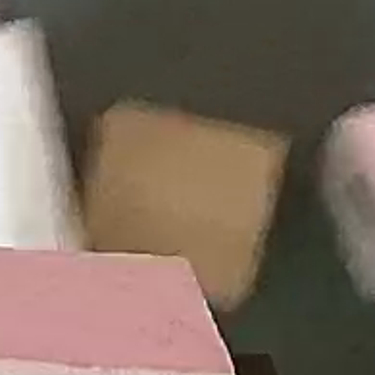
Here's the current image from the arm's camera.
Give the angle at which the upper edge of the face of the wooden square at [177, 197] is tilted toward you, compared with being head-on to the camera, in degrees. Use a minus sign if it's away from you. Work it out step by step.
Normal (right, down, forward): x=-0.01, y=0.09, z=-1.00
Result: 5
